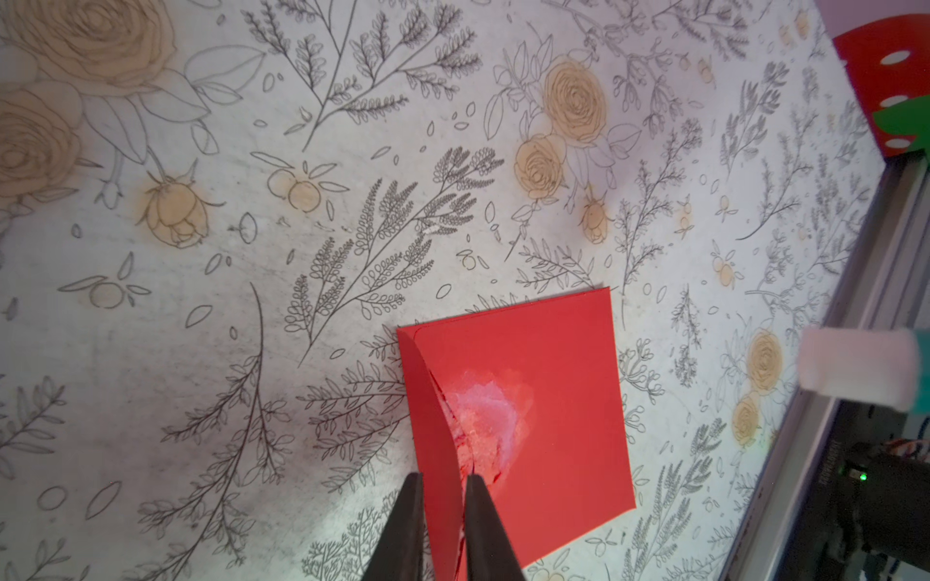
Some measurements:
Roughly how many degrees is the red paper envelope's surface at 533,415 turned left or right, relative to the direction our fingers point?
25 degrees right
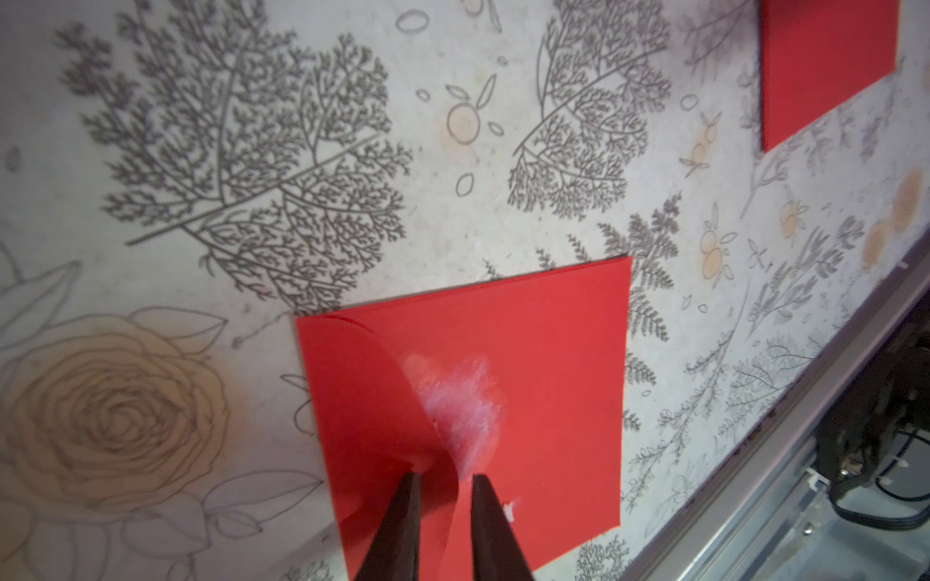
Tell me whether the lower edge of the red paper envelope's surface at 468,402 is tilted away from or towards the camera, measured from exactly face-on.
away
